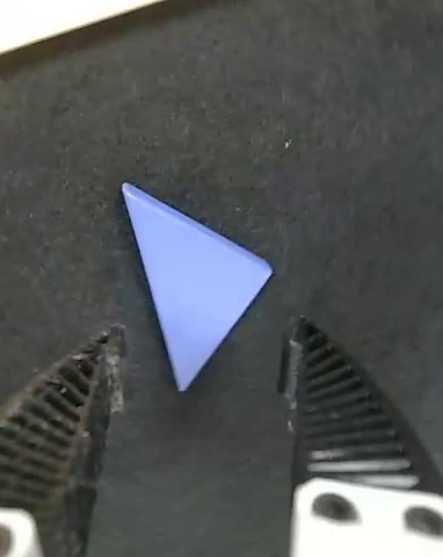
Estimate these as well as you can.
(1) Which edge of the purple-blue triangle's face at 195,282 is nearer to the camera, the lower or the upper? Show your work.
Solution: Normal (right, down, forward): (0.19, 0.44, -0.88)
Result: The upper edge.
